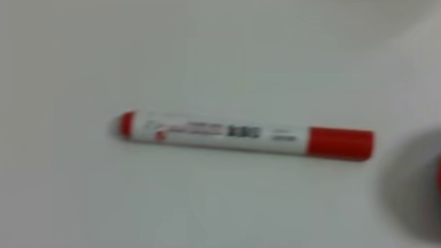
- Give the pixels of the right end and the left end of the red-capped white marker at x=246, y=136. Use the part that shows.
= x=373, y=148 and x=119, y=125
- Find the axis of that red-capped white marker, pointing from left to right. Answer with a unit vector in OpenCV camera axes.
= (0.99, 0.09, -0.08)
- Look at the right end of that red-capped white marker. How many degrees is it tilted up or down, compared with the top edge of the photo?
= down by 5°
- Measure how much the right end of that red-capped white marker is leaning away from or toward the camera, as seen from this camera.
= toward by 2°
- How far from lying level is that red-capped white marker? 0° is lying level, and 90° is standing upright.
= 0°
